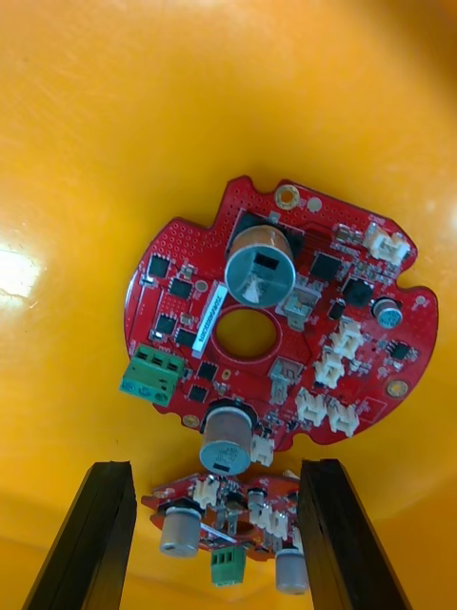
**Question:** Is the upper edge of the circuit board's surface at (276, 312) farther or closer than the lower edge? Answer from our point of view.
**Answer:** Closer.

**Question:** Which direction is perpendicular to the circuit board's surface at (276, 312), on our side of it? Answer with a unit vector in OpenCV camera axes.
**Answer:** x=-0.10, y=0.49, z=-0.86

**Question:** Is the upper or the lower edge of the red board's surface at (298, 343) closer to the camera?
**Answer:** Upper.

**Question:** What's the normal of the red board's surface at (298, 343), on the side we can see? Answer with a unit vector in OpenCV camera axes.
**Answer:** x=-0.10, y=0.49, z=-0.86

